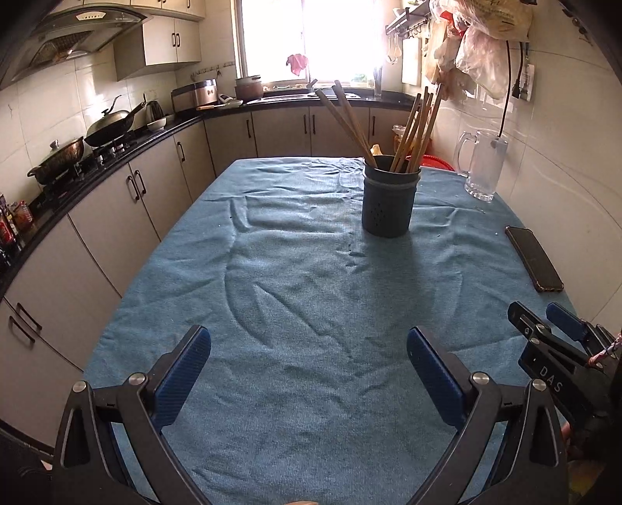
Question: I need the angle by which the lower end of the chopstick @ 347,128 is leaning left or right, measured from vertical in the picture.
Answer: Right by 38°.

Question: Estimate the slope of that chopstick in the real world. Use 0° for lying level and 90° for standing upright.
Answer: 52°.

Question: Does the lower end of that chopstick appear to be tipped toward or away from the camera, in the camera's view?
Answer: Away.

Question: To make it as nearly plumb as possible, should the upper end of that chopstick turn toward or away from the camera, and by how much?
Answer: Turn it away from the camera by 7°.

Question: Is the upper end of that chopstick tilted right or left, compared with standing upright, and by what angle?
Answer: Left by 38°.

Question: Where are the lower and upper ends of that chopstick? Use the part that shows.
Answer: 376,168 and 315,90

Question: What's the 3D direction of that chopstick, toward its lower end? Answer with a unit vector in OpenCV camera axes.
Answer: [0.63, 0.57, 0.52]

